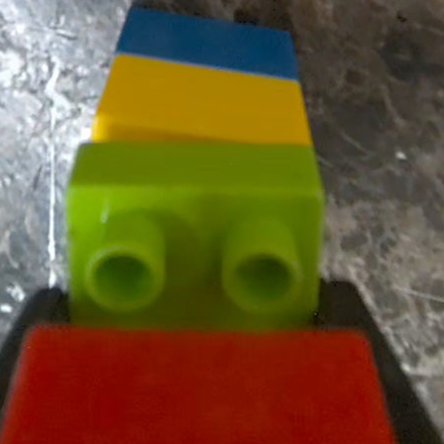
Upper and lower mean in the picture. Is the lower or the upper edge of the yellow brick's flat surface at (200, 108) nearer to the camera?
Lower

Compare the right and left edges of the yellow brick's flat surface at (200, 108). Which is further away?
Right

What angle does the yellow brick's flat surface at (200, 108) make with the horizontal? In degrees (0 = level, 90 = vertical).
88°

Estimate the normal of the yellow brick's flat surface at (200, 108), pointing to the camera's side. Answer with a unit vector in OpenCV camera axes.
x=0.13, y=-0.75, z=-0.65

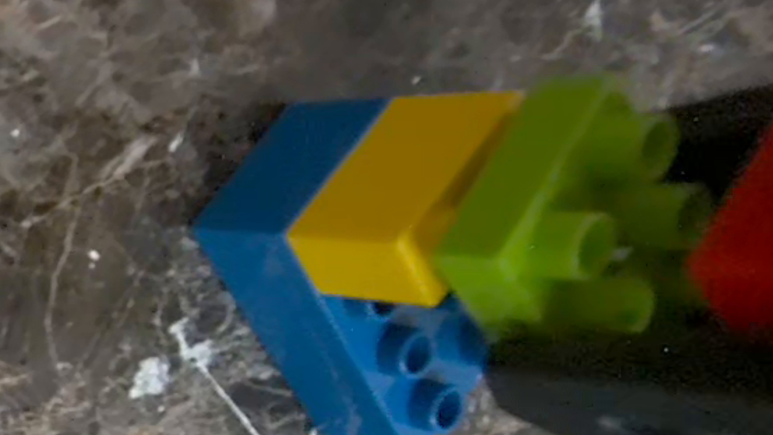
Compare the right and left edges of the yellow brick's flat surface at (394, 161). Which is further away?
Left

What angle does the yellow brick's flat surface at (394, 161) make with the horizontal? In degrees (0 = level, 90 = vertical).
87°

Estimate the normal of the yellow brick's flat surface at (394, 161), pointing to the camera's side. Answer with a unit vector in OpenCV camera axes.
x=-0.30, y=-0.66, z=-0.69

